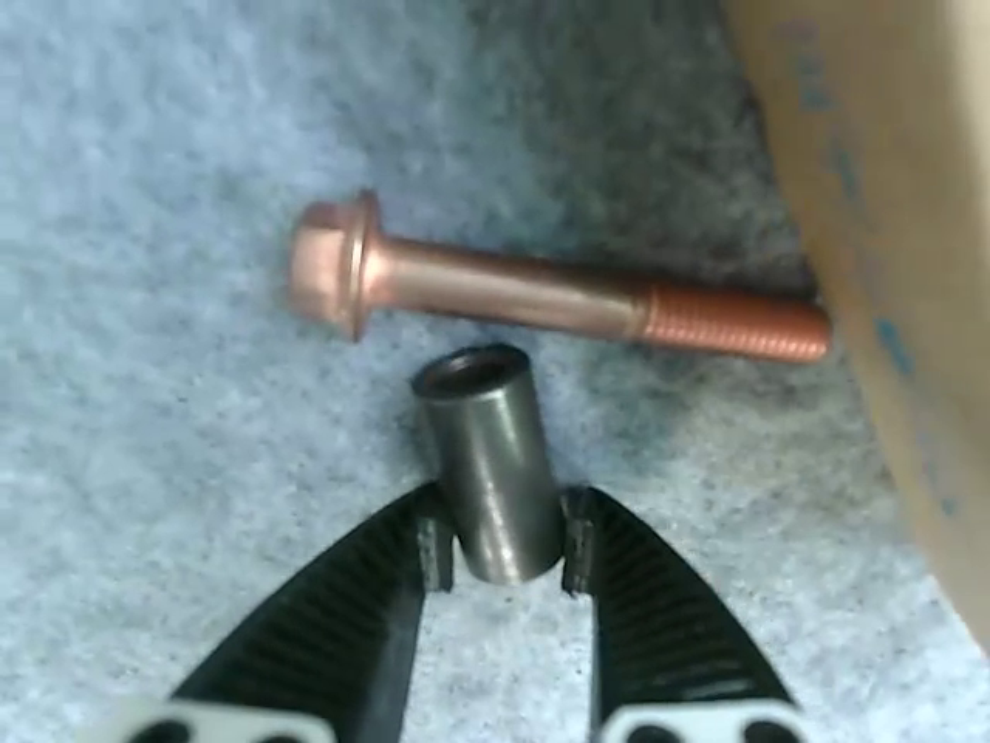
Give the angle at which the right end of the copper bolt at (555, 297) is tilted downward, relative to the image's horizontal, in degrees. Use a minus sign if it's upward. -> 8
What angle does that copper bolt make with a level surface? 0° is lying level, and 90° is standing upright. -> 0 degrees
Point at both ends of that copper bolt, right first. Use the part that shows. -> (832, 335) and (288, 259)
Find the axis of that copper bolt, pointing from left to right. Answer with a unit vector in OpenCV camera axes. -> x=0.99, y=0.14, z=0.00
